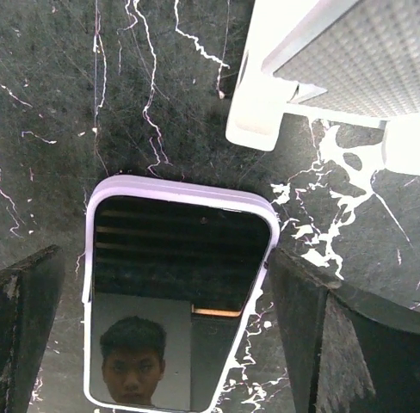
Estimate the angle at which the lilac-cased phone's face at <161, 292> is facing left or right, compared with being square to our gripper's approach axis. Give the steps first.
Normal (right, down, forward): (0.03, 0.54, -0.84)
Fingers: (-0.06, -0.76, 0.65)
Result: Left by 2 degrees.
